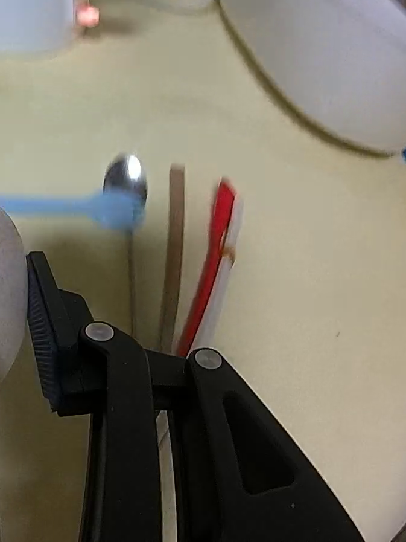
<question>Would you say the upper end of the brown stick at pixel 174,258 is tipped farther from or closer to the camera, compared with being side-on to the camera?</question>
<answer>Farther from the camera</answer>
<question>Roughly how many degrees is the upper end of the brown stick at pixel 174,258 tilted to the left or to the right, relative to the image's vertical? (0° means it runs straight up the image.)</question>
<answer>To the right by 4 degrees</answer>
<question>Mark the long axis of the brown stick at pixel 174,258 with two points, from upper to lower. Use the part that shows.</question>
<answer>177,163 and 162,352</answer>
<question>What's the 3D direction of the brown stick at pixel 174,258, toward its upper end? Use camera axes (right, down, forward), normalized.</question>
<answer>x=0.01, y=-0.88, z=0.48</answer>
